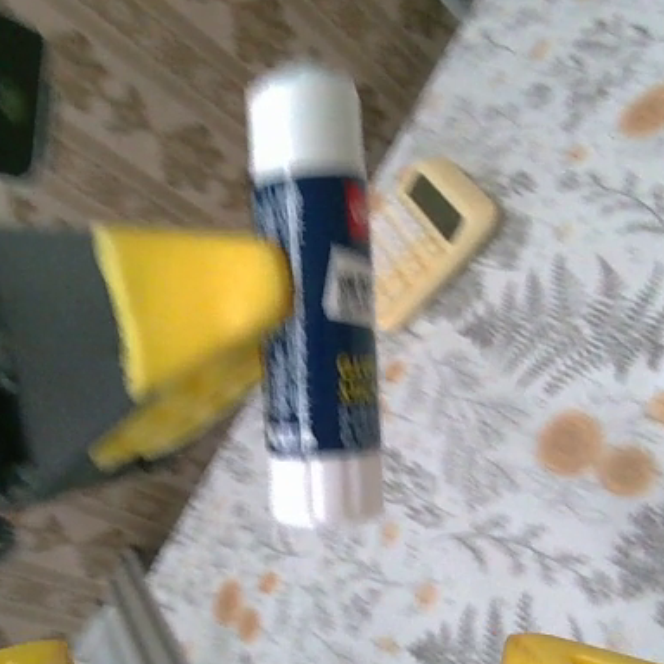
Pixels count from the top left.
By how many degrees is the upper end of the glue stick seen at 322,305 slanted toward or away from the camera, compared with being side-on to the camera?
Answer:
away by 7 degrees
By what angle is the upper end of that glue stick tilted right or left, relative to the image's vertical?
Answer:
left by 3 degrees
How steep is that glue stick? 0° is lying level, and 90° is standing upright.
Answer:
27 degrees
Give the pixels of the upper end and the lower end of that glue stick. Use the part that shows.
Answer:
309,63 and 333,526
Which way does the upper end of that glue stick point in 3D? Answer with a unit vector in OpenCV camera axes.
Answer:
x=-0.05, y=-1.00, z=0.07
